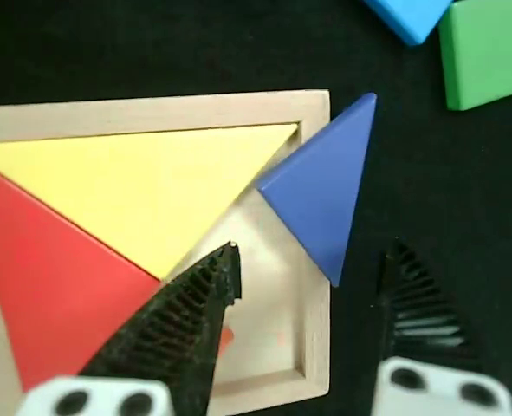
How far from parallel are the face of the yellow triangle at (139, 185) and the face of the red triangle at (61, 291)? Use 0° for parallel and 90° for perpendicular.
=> 1°
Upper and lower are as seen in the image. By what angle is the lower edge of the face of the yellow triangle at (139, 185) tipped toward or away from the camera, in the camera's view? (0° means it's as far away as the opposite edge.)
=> 13° away
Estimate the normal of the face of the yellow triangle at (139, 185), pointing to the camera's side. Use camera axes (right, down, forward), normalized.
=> [0.20, 0.28, -0.94]
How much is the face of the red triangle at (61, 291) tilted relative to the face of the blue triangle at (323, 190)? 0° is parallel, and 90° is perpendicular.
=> 4°
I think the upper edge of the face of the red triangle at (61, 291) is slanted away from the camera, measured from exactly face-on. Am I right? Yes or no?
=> no
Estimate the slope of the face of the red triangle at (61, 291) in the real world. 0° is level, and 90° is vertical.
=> 2°
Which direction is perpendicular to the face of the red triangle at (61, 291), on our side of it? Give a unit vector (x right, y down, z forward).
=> [0.19, 0.28, -0.94]
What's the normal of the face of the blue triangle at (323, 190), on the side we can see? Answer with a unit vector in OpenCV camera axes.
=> [0.25, 0.29, -0.92]
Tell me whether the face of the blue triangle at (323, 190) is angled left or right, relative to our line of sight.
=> right
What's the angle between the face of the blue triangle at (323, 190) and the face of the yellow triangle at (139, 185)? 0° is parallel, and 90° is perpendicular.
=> 3°
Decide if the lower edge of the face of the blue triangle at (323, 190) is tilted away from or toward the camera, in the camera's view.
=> away
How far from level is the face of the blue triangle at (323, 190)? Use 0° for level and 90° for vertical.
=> 3°
